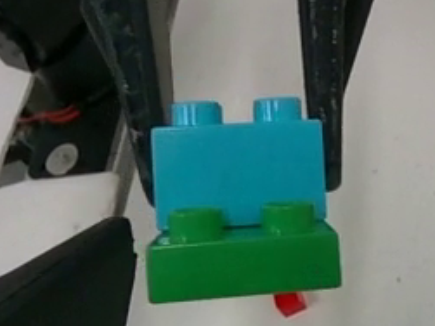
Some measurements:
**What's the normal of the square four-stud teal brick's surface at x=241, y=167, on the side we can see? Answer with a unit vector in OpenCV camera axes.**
x=-0.05, y=-0.06, z=-1.00

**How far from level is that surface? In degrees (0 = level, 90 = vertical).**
37°

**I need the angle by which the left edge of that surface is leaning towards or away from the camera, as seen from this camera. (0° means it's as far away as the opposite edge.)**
1° away

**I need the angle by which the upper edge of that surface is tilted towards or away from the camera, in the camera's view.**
3° away

